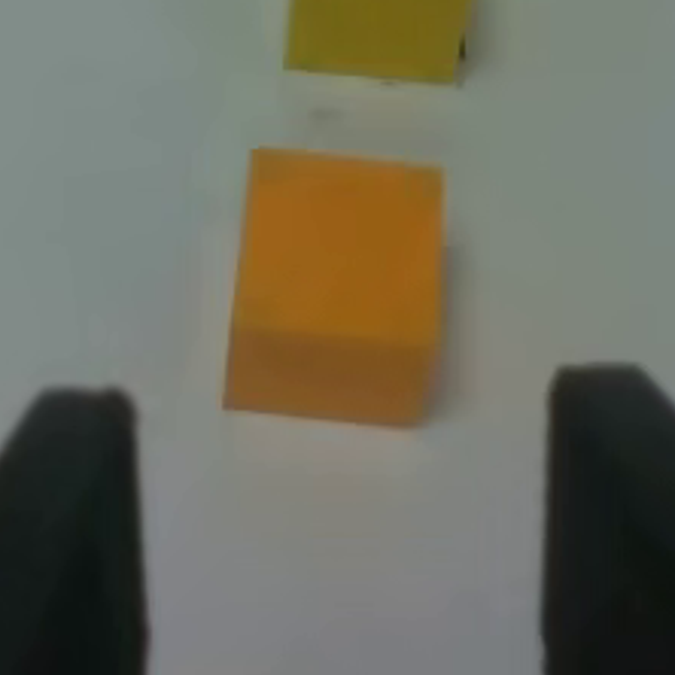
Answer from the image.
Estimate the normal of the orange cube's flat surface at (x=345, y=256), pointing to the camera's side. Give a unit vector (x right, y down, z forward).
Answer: [0.09, -0.35, -0.93]
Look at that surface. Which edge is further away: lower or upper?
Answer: The upper edge
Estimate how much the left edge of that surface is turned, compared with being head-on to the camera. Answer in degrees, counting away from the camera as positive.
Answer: -6
